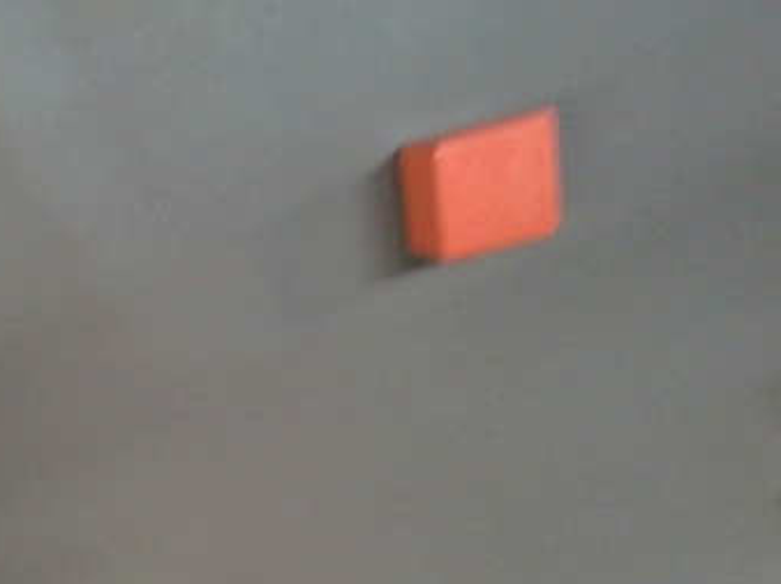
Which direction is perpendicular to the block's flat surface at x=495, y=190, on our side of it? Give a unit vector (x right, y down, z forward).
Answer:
(0.27, 0.12, -0.95)
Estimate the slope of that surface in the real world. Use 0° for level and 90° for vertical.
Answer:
3°
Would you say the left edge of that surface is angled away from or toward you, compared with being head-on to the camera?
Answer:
Toward me
